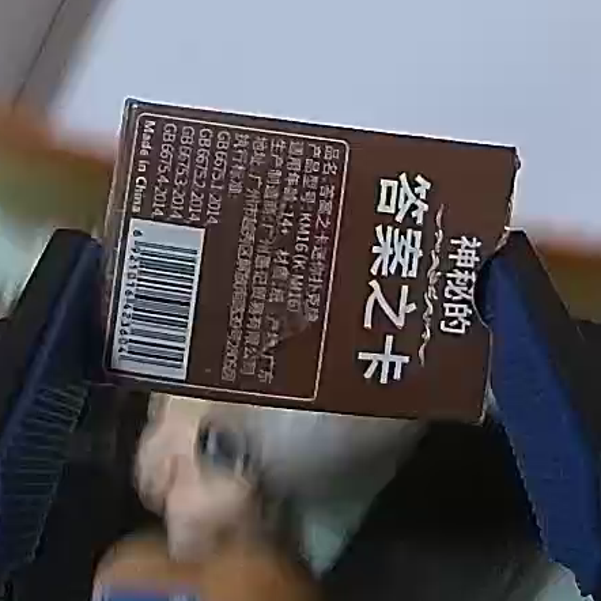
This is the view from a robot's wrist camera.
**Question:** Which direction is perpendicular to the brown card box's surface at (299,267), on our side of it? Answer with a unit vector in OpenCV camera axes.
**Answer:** x=0.05, y=0.06, z=-1.00

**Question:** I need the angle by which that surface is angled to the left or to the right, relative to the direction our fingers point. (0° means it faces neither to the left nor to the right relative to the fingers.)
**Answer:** right by 2°

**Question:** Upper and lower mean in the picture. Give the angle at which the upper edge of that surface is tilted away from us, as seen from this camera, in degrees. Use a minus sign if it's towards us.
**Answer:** -1

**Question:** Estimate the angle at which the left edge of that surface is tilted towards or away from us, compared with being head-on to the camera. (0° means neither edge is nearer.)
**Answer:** towards by 3°

